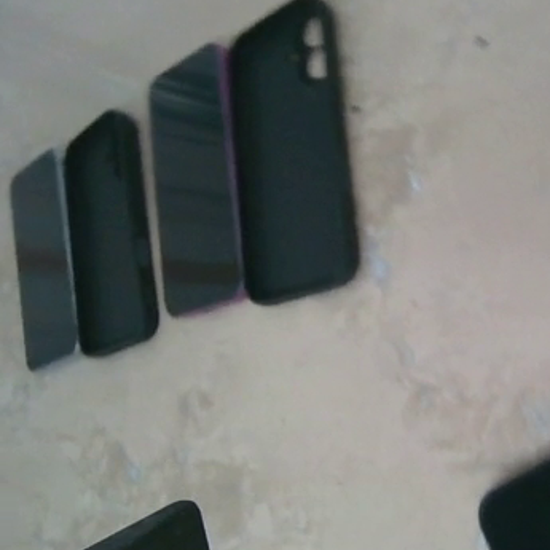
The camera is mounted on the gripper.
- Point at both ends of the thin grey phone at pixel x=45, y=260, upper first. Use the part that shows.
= x=34, y=148 and x=54, y=367
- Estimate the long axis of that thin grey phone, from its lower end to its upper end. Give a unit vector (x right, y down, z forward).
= [-0.12, -0.96, 0.27]
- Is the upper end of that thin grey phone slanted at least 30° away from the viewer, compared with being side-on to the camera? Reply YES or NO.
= NO
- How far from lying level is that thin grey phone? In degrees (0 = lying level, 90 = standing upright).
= 1°
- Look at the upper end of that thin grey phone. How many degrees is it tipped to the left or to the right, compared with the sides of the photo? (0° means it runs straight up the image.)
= to the left by 5°
